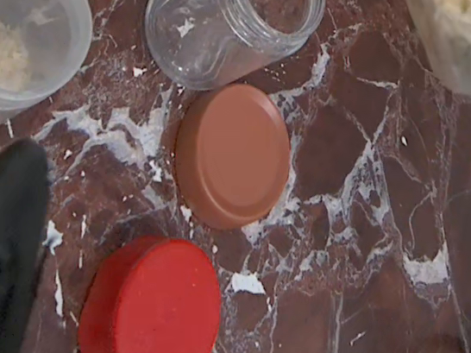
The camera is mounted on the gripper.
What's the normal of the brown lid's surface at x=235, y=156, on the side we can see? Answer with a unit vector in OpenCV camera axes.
[0.60, -0.11, -0.79]
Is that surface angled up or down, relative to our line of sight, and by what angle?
Up by 9 degrees
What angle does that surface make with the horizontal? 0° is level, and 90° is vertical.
1 degree
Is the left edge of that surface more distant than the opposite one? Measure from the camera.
No
